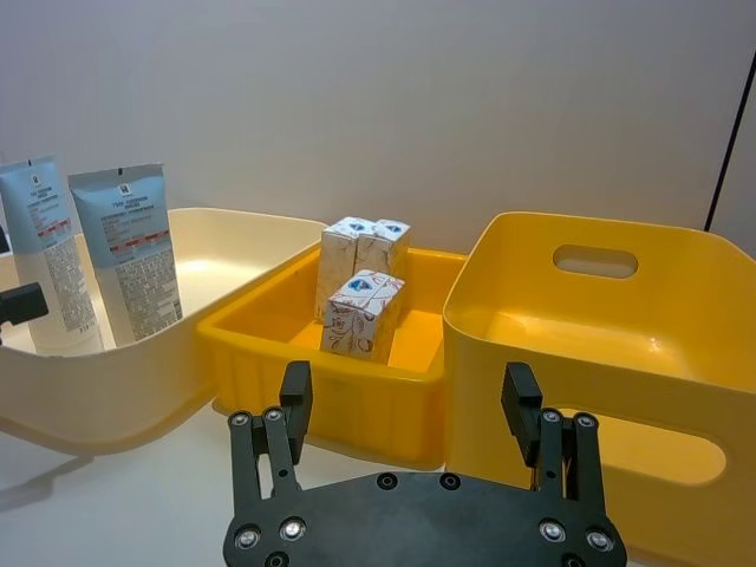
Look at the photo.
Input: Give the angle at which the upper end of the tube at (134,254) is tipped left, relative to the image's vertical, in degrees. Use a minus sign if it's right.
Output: 9
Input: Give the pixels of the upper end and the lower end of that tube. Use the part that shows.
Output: (120,165) and (149,340)
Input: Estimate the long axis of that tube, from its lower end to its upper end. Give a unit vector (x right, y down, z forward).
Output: x=-0.06, y=-0.98, z=-0.20
